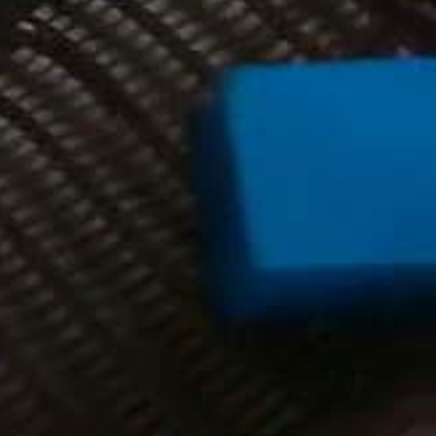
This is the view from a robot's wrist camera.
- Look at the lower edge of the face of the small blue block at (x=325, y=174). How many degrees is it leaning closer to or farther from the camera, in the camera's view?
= 27 deg closer
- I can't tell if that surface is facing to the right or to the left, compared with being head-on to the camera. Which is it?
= right
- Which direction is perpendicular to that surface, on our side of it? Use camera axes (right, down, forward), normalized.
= [0.20, -0.41, -0.89]
